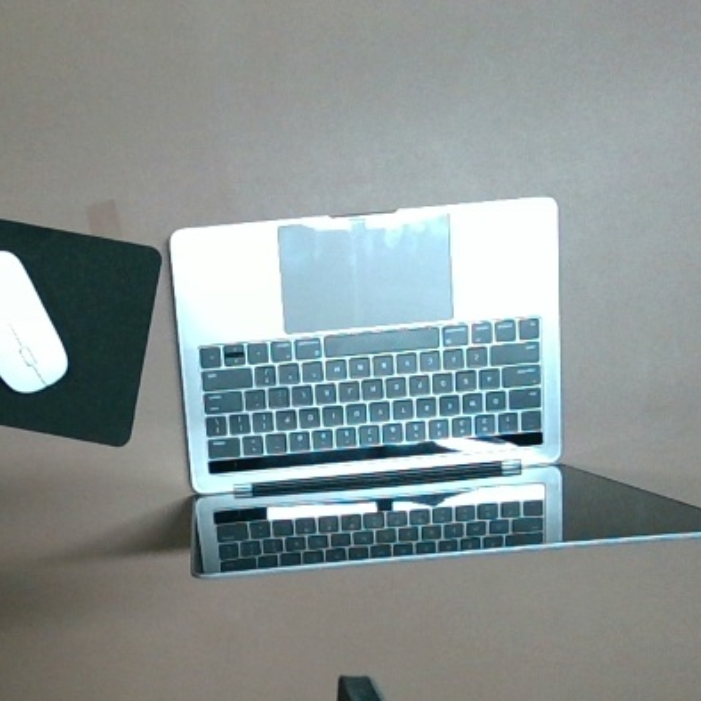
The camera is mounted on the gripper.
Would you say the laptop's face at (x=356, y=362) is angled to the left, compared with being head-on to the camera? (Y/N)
N
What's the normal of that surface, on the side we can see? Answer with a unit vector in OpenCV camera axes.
x=0.23, y=0.02, z=-0.97
